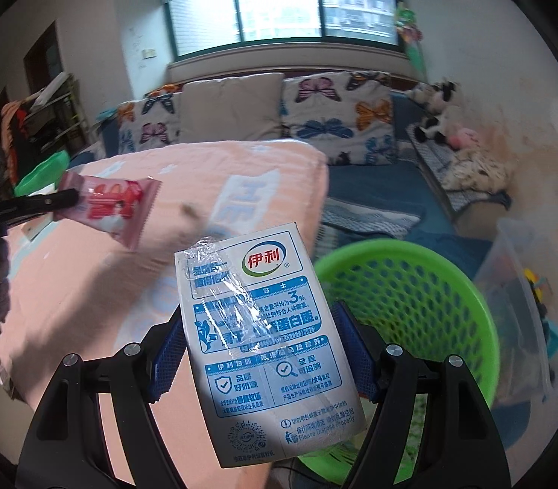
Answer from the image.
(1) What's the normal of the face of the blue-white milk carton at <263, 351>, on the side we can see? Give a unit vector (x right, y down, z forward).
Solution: [0.03, -0.57, -0.82]
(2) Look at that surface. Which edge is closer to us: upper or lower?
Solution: Lower
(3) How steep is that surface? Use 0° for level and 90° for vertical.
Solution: 10 degrees
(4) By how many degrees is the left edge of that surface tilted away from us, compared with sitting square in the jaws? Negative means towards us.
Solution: 2
